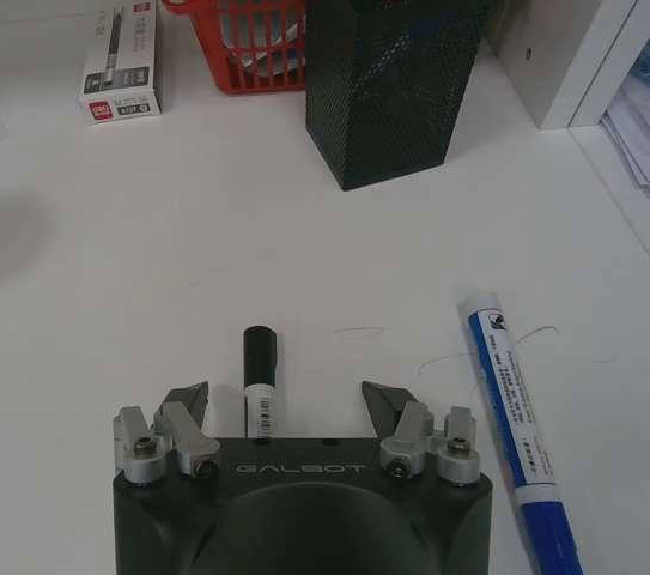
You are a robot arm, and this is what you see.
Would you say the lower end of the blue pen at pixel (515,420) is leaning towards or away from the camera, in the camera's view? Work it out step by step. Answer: Ends: lower (560,574); upper (478,293)
Axis, upper to lower (right, down, forward): (0.08, 0.84, -0.54)
Result: Towards the camera.
